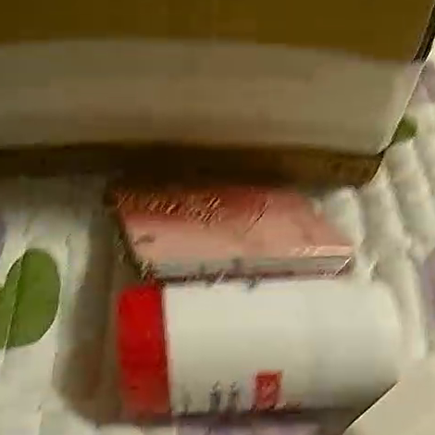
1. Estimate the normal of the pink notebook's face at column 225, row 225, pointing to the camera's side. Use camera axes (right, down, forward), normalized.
(0.05, -0.90, -0.43)
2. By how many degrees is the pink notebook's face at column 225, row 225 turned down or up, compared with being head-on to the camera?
64° up
